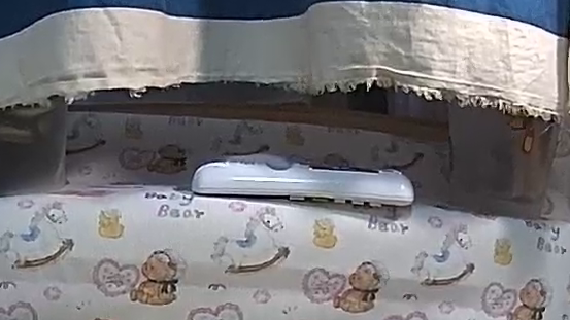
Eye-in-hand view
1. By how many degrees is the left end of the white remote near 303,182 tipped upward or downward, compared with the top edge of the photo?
5 degrees up
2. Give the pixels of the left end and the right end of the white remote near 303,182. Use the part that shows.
192,176 and 414,193
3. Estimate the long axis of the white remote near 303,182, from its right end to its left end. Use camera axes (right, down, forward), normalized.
(-1.00, -0.06, 0.01)
